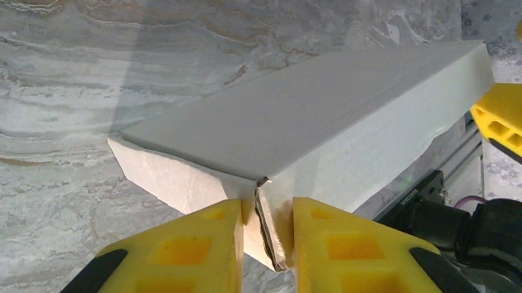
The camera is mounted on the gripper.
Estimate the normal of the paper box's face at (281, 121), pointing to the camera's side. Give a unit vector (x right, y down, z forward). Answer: (-0.21, -0.90, -0.38)
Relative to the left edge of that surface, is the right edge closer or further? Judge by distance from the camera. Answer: closer
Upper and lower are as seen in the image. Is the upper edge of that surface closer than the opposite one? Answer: no
